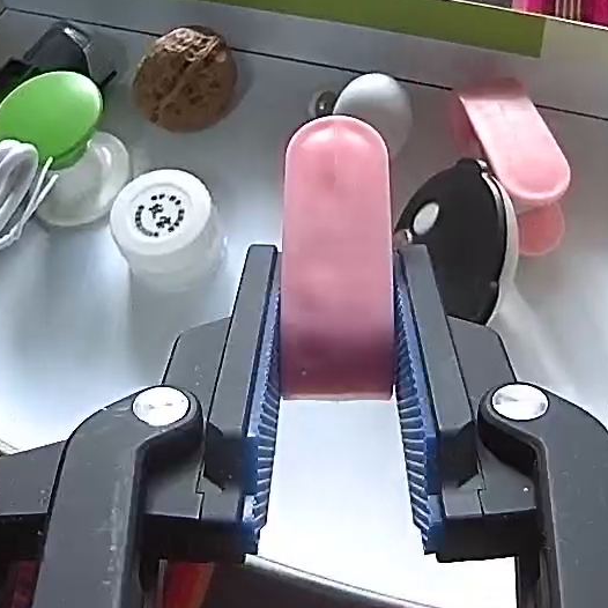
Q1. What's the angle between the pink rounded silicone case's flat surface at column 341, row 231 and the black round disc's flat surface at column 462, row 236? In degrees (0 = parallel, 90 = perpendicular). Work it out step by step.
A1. Normal (right, down, forward): x=-0.09, y=-0.30, z=-0.95
Other normal: x=-0.86, y=-0.25, z=-0.44
Result: 55°

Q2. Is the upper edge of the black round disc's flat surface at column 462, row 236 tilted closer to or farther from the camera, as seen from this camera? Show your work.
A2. Normal (right, down, forward): x=-0.86, y=-0.25, z=-0.44
Result: farther

